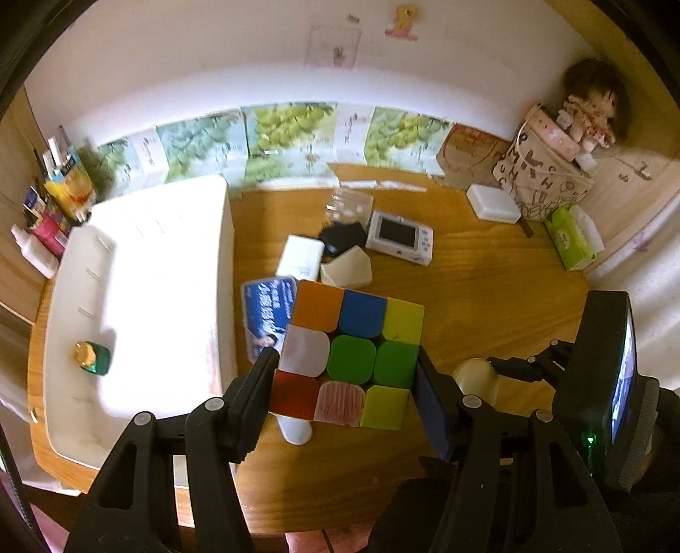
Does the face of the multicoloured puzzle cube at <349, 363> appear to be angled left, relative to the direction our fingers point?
No
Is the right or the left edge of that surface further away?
Right
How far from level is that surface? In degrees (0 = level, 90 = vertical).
13 degrees
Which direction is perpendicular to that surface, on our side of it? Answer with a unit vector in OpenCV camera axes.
(0.14, -0.24, -0.96)
